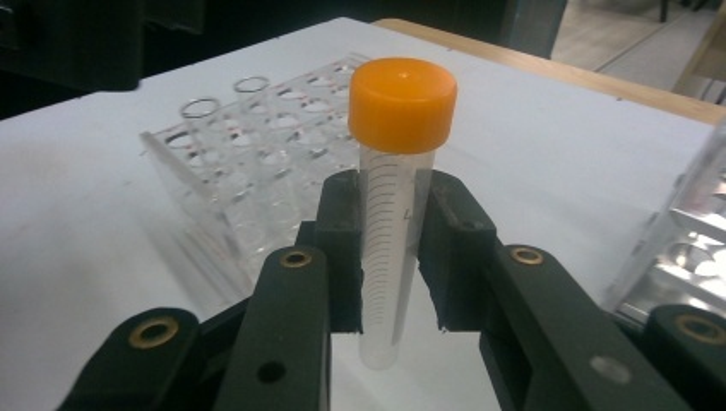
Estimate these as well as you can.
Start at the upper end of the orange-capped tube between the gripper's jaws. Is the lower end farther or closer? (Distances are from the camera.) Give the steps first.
Ends: lower 380,369; upper 404,58
Axis, upper to lower (right, down, forward): (-0.01, 0.78, 0.63)
Result: Farther
